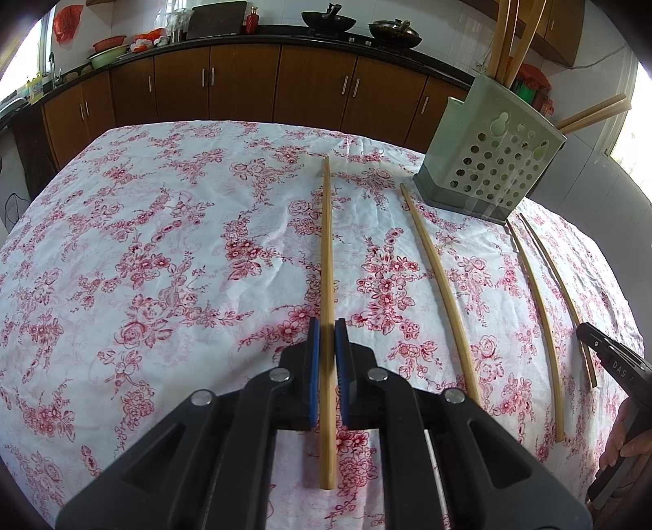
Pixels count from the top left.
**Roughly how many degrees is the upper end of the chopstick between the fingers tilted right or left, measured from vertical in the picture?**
0 degrees

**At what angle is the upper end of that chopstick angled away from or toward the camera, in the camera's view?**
away from the camera by 42 degrees

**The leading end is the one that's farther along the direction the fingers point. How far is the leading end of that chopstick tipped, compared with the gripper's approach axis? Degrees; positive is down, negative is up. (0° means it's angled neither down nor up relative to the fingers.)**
-36

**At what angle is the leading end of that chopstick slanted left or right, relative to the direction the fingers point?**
0 degrees

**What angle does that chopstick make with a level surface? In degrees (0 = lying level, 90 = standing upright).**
0 degrees

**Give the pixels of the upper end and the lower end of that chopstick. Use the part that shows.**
(325, 156) and (328, 489)

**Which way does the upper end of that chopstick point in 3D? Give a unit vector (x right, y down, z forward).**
x=0.00, y=-0.78, z=0.63

